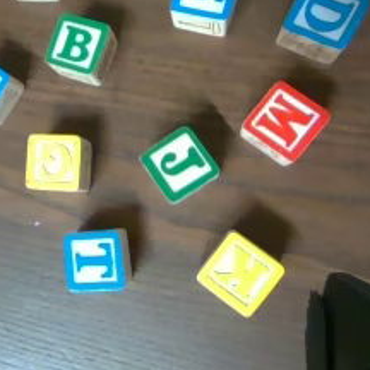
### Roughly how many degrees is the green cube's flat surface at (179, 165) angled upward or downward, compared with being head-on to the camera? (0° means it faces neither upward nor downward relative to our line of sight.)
2 degrees up

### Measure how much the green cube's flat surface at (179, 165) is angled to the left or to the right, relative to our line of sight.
4 degrees left

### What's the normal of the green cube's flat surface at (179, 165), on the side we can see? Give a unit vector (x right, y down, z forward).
x=-0.06, y=-0.01, z=-1.00

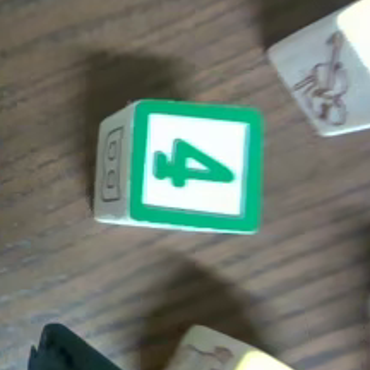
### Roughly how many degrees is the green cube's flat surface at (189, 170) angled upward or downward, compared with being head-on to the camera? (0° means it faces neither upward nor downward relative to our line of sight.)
5 degrees up

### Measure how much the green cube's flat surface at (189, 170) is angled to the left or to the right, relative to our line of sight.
23 degrees right

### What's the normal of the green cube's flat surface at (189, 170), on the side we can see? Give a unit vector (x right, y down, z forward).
x=0.38, y=-0.06, z=-0.92

